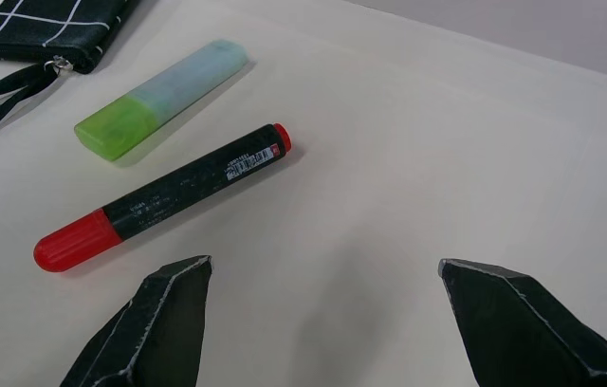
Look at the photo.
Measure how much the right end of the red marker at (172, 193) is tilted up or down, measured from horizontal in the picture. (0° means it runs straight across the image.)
up by 28°

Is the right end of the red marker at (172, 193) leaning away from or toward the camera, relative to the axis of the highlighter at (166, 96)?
toward the camera

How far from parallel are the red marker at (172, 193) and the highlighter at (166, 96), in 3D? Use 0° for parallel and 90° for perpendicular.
21°

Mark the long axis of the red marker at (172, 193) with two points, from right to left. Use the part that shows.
(287, 133) and (37, 264)

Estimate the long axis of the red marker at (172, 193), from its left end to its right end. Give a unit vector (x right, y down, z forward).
(0.81, -0.47, 0.35)

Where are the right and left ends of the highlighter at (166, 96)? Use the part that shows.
(242, 45) and (88, 149)

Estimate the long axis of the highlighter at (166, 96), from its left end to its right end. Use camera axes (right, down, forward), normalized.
(0.54, -0.62, 0.57)

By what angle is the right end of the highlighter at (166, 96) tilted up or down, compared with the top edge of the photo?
up by 34°

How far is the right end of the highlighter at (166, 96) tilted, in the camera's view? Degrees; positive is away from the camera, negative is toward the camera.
31

